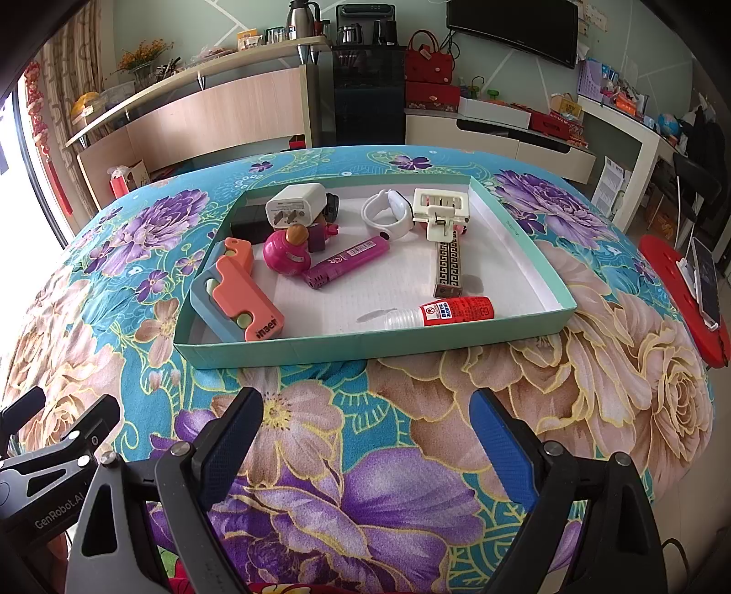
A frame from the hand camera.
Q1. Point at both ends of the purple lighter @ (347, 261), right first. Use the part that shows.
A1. (390, 239) and (305, 283)

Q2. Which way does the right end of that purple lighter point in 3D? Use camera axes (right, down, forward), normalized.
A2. (0.78, -0.47, 0.42)

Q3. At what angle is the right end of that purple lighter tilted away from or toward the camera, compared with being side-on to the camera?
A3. away by 26°

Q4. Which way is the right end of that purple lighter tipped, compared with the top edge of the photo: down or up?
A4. up

